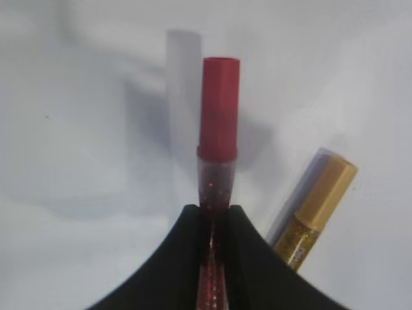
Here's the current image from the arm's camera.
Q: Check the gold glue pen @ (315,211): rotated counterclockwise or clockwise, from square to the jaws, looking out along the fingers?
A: Clockwise
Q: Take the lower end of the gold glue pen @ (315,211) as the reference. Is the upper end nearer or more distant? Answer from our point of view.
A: Nearer
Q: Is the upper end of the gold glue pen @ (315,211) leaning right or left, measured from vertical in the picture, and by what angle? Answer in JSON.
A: {"direction": "right", "degrees": 32}
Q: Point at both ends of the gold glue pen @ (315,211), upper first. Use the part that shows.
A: (347,160) and (284,262)
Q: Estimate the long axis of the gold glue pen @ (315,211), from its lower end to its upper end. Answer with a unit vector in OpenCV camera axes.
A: [0.41, -0.86, -0.30]
